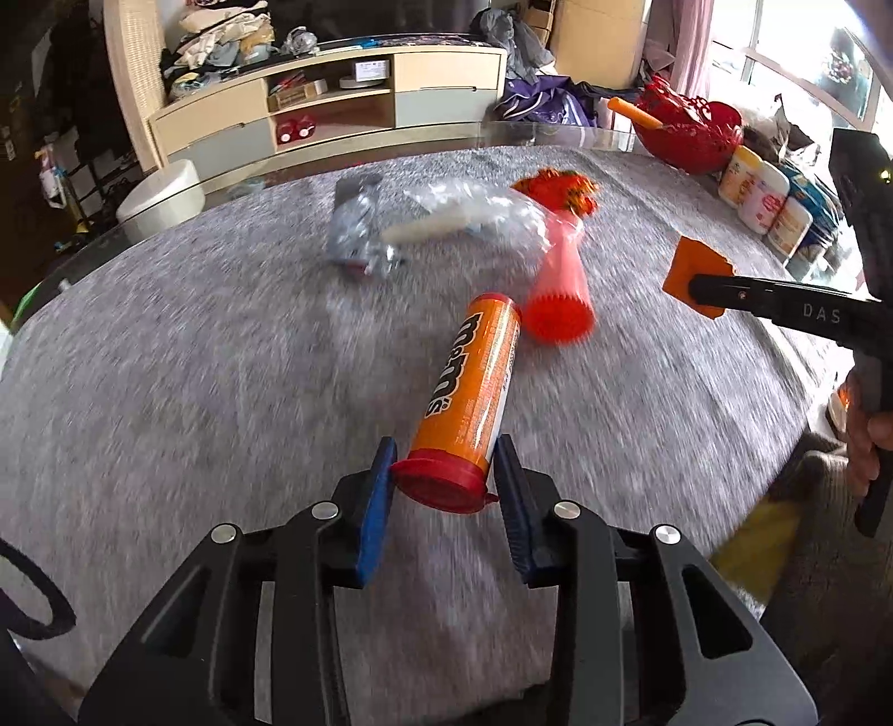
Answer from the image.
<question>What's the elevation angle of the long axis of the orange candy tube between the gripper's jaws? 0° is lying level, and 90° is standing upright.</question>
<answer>9°.</answer>
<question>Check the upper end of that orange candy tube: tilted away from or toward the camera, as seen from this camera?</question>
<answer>Away from the camera.</answer>
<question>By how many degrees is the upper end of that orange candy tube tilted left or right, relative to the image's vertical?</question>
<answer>Right by 15°.</answer>
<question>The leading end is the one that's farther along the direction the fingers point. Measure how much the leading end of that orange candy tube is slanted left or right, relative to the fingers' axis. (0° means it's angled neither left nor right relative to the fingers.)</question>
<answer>Right by 17°.</answer>
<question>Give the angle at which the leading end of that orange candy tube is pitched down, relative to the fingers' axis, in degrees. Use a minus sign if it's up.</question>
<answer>-30</answer>
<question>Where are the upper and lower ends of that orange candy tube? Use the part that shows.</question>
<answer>x=495, y=292 and x=436, y=508</answer>
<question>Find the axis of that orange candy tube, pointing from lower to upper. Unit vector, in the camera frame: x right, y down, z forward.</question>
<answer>x=0.25, y=-0.70, z=0.67</answer>
